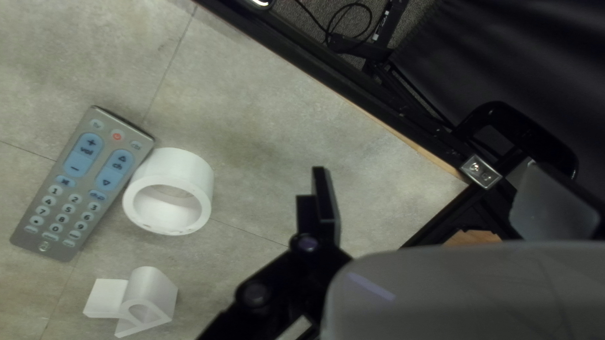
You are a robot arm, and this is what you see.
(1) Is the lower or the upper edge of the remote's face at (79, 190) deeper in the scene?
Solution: lower
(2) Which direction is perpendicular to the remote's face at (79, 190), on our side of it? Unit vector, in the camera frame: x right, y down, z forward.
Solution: [0.16, 0.54, -0.83]
